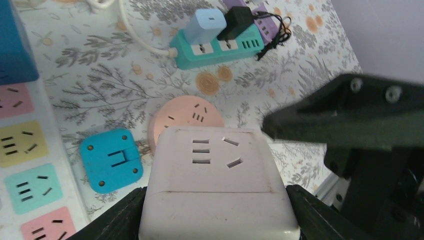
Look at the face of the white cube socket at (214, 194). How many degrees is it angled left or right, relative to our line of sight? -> Right by 6°.
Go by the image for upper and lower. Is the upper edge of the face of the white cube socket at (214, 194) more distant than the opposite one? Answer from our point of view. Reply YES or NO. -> YES
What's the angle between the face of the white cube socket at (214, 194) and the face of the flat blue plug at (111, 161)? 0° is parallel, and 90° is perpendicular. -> 46°.
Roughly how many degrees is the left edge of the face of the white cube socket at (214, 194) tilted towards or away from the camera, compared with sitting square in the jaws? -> Towards the camera by 6°.
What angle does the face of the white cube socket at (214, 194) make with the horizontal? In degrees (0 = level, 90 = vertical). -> 45°.
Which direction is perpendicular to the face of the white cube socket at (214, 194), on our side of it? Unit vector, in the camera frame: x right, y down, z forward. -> (0.09, -0.80, -0.59)
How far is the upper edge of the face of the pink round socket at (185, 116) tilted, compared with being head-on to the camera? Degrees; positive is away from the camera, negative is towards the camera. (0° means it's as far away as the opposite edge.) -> 14
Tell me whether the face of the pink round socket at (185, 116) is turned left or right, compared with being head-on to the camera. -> Right.
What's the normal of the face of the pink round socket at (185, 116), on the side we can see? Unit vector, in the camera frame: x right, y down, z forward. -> (0.49, -0.21, -0.85)
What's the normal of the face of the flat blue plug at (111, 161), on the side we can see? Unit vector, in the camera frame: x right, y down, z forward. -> (0.51, -0.19, -0.84)
